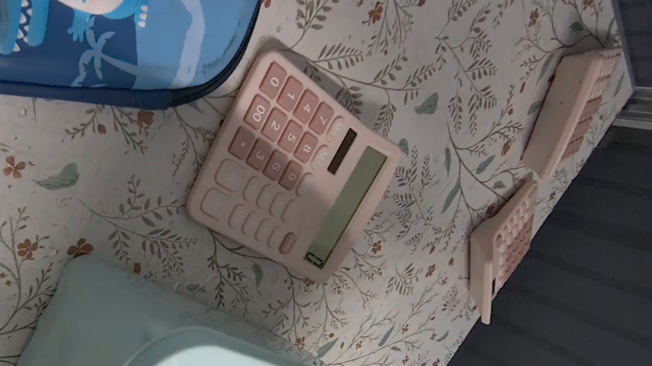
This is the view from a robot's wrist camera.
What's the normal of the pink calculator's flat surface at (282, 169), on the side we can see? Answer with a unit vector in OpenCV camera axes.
(0.64, 0.23, -0.73)
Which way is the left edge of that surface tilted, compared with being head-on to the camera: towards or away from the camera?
towards
